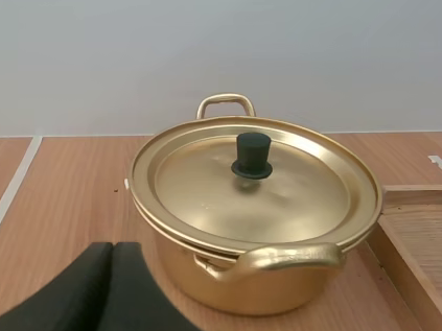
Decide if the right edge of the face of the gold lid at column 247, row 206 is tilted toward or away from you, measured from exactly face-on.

away from me

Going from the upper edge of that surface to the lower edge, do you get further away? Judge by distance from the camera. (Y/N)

N

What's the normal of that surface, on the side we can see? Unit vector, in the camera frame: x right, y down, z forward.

x=0.07, y=-0.83, z=-0.55

